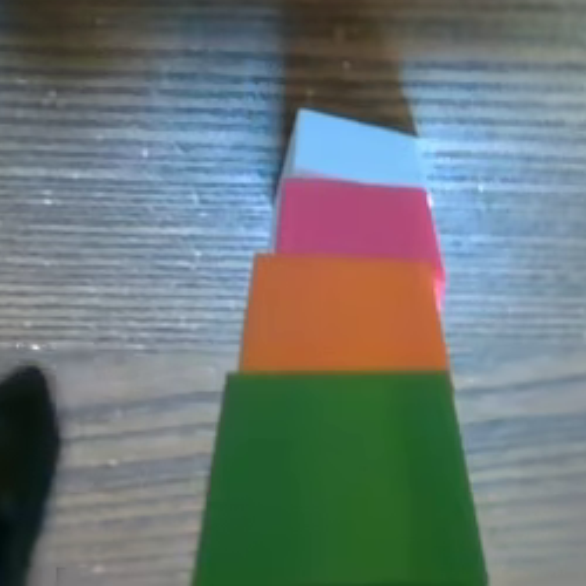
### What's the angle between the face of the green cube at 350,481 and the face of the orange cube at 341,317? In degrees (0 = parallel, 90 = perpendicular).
2°

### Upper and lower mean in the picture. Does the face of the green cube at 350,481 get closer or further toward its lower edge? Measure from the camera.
closer

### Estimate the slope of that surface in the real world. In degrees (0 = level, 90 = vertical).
85°

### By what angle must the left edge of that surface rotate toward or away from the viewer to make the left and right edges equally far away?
turn it 1° toward the viewer

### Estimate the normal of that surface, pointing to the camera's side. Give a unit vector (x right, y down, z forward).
(-0.06, -0.75, -0.66)

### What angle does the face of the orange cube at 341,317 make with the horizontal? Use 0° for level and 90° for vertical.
87°

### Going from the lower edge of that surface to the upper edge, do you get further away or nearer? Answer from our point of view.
further away

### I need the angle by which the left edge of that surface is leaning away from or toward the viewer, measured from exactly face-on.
2° away

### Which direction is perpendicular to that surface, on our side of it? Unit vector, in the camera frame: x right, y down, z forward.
(-0.06, -0.78, -0.63)

